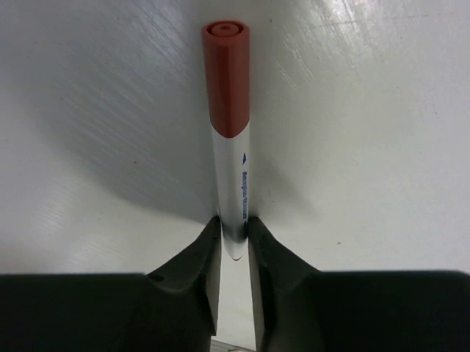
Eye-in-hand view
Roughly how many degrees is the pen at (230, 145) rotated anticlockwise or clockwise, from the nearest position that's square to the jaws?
2 degrees anticlockwise.
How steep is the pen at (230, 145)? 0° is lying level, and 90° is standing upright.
1 degree.
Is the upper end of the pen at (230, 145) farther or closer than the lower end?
Closer.
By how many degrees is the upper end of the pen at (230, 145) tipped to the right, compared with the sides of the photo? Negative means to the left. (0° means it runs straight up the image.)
-4
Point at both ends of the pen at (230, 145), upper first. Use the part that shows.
(222, 21) and (238, 259)
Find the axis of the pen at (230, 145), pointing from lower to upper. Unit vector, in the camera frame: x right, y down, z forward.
x=-0.04, y=-0.66, z=-0.75
